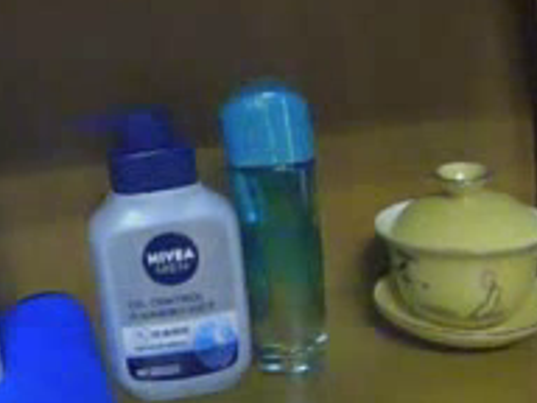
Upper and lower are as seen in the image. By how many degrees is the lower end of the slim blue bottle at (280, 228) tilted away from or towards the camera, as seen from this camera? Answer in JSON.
{"direction": "away", "degrees": 20}

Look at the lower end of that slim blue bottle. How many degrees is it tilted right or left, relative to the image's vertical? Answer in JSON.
{"direction": "right", "degrees": 6}

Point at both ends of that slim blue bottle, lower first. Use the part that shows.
(291, 376) and (258, 82)

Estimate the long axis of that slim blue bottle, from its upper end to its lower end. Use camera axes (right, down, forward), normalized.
x=0.08, y=0.95, z=0.30

